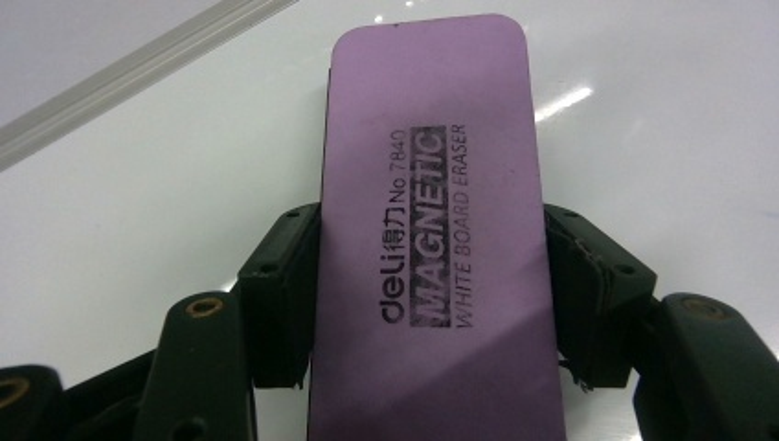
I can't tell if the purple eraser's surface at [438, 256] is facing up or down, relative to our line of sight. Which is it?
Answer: up
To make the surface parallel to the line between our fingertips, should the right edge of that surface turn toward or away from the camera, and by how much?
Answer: turn it away from the camera by 7°
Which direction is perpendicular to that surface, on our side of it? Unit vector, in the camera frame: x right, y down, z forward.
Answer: [-0.12, -0.24, -0.96]
